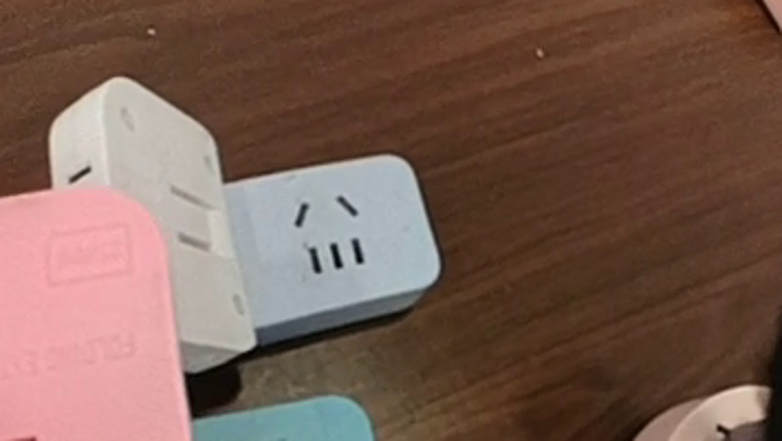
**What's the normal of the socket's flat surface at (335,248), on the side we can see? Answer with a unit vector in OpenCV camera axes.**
x=0.22, y=-0.40, z=-0.89

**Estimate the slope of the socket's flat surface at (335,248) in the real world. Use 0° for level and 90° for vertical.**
1°.

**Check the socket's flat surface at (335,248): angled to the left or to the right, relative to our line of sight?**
Right.

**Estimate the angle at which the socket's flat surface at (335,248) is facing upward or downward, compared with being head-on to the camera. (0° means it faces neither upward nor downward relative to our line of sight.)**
Up by 22°.

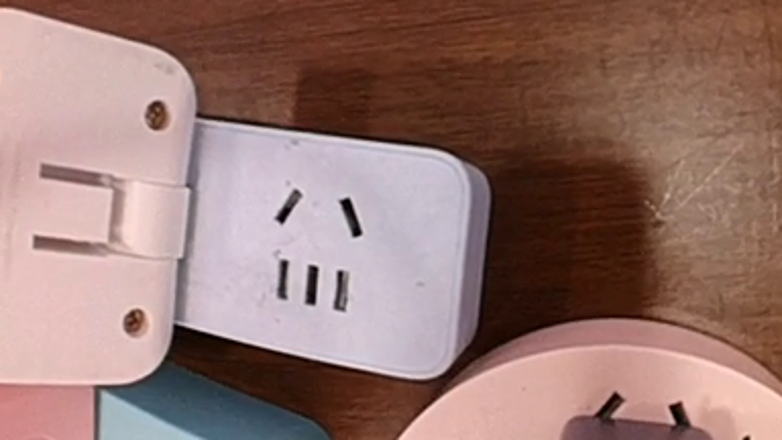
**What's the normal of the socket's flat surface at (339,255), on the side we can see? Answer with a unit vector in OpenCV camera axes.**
x=-0.32, y=0.02, z=-0.95

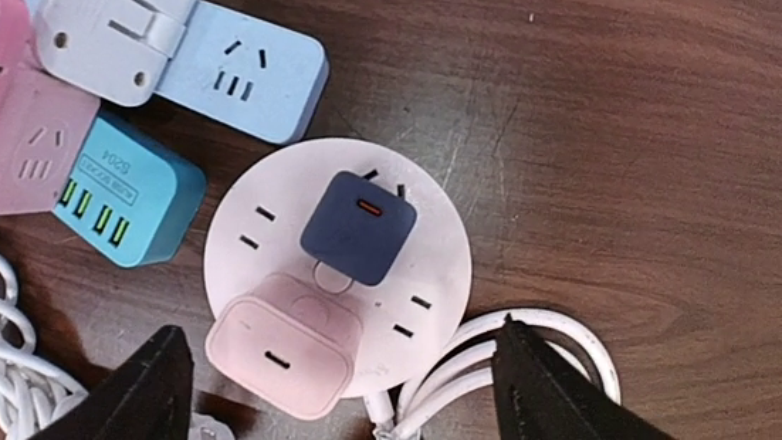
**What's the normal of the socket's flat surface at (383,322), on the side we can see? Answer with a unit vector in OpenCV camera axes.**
x=0.01, y=0.07, z=-1.00

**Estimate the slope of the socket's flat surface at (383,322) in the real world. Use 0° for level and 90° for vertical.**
1°.

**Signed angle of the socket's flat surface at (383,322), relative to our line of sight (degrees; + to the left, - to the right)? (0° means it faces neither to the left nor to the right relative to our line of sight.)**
0

